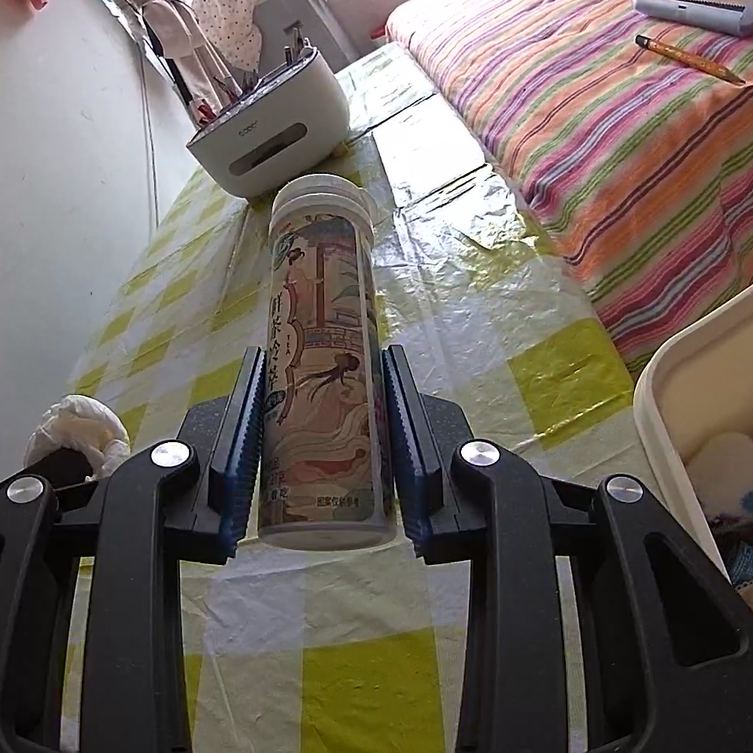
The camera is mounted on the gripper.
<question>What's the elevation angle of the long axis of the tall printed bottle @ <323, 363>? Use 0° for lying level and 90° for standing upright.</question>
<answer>15°</answer>
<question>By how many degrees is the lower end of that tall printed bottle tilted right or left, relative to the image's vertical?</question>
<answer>right by 1°</answer>
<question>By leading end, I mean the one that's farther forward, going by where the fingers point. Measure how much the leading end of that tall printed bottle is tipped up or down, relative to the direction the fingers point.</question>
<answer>up by 32°</answer>
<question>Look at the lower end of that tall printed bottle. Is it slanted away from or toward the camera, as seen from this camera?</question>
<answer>toward the camera</answer>
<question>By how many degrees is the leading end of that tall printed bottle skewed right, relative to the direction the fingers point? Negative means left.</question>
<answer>-1</answer>
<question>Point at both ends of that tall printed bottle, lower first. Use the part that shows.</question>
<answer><327, 550> and <318, 174></answer>
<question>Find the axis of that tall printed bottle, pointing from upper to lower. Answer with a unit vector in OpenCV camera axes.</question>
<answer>[0.09, 0.89, -0.45]</answer>
